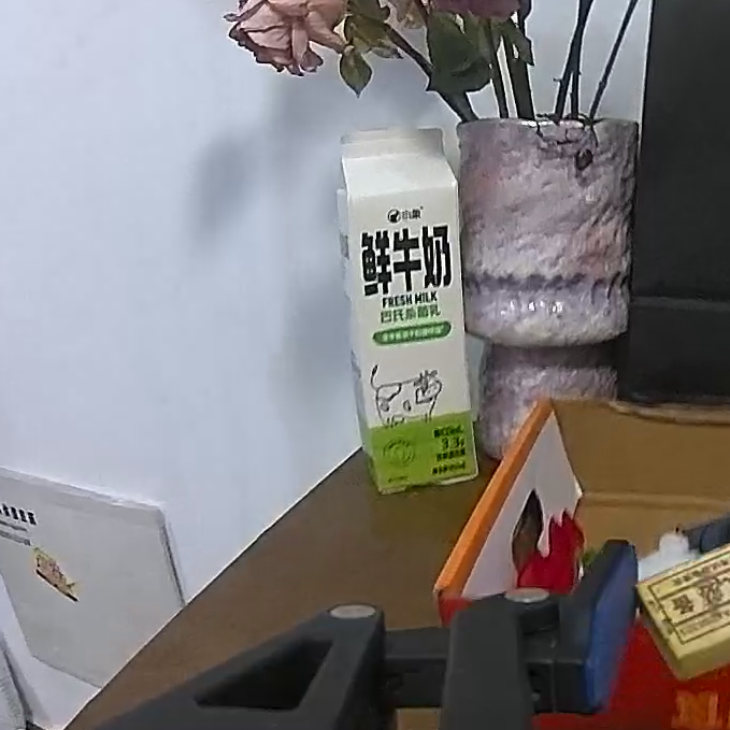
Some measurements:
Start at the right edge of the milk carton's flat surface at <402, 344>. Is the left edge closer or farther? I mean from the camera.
Closer.
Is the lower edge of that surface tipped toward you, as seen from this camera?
No.
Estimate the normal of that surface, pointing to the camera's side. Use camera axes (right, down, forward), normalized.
x=0.13, y=0.25, z=-0.96
